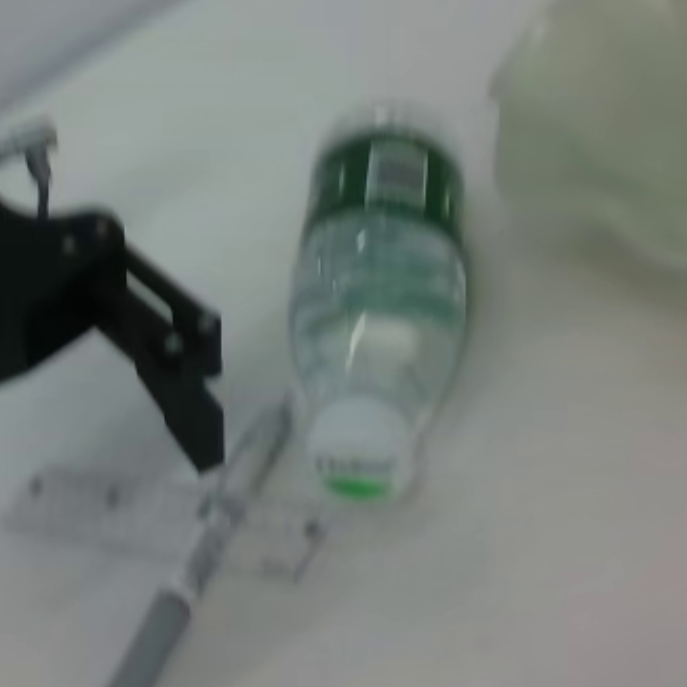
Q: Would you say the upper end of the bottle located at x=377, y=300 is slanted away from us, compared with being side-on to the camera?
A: Yes.
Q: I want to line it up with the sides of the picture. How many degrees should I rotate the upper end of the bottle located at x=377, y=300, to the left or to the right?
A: Turn it left by 4°.
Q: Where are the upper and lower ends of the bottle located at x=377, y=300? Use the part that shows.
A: x=391, y=103 and x=363, y=499
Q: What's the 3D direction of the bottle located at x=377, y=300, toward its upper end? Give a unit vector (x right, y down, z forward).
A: (0.07, -0.82, 0.57)
